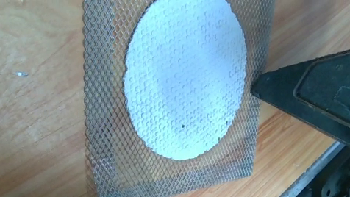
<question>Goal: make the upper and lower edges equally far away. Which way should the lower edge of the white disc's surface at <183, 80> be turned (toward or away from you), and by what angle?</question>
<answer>turn it toward me by 3°</answer>
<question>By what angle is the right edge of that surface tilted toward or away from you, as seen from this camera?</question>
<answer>away from me by 43°</answer>
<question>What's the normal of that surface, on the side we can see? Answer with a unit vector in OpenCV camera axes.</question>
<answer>(0.66, 0.08, -0.75)</answer>
